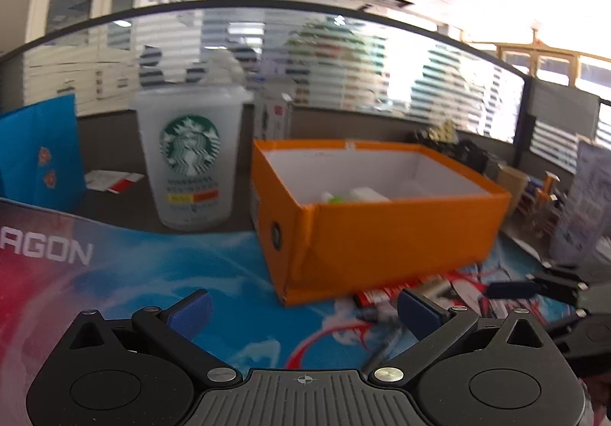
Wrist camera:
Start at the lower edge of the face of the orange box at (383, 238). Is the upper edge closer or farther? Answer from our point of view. Closer.
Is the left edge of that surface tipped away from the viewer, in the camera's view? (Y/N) N
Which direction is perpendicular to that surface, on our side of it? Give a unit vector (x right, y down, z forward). (0.30, 0.45, -0.84)
